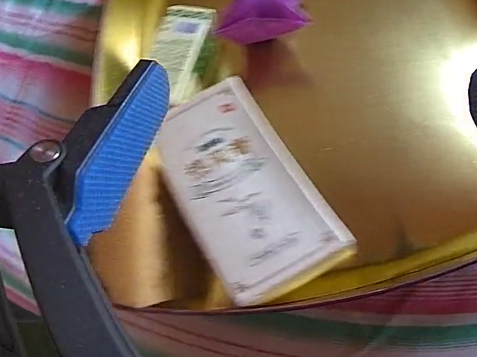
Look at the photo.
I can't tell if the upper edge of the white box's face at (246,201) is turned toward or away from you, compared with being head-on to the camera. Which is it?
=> Away.
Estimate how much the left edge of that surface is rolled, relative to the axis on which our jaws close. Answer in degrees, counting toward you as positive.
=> -5
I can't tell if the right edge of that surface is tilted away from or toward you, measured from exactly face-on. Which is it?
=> Toward.
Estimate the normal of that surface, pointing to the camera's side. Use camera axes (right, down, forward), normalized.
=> [-0.24, -0.27, -0.93]
